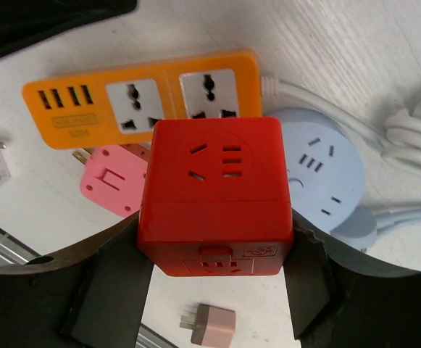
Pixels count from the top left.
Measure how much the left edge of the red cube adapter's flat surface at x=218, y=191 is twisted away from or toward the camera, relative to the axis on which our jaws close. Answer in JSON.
{"direction": "away", "degrees": 1}

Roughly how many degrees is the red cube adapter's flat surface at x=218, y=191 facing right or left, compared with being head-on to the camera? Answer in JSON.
{"direction": "left", "degrees": 4}

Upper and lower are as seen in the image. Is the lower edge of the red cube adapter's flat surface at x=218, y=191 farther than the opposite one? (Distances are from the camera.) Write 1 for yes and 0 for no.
0

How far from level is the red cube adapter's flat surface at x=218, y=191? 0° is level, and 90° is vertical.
59 deg

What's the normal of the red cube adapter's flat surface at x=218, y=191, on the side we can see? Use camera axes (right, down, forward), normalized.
x=-0.09, y=-0.51, z=-0.86

